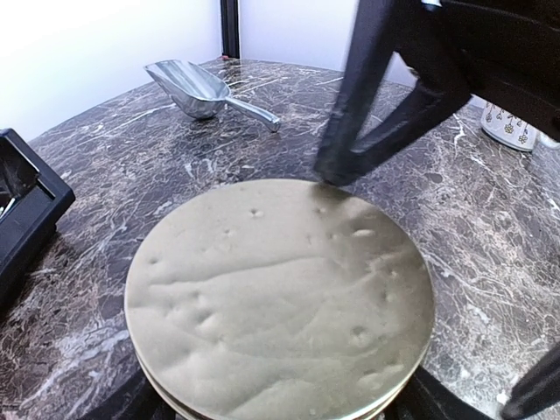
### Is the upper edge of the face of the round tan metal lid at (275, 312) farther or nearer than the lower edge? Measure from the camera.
farther

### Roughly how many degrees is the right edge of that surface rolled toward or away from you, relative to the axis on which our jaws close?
away from me by 2 deg

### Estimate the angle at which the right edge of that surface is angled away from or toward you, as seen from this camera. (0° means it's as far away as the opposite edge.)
away from me by 1 deg

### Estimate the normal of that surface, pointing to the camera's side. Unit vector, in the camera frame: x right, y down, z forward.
(0.03, -0.78, -0.63)

